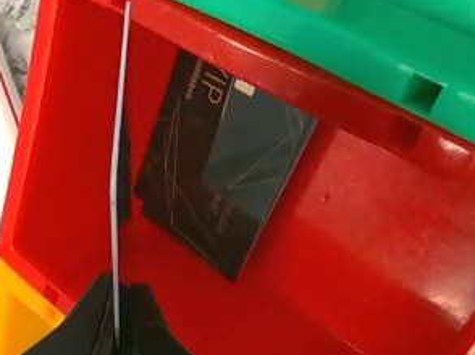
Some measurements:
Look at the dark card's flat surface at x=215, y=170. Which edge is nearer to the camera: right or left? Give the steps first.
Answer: Normal (right, down, forward): [-0.54, 0.18, -0.82]
Result: the right edge
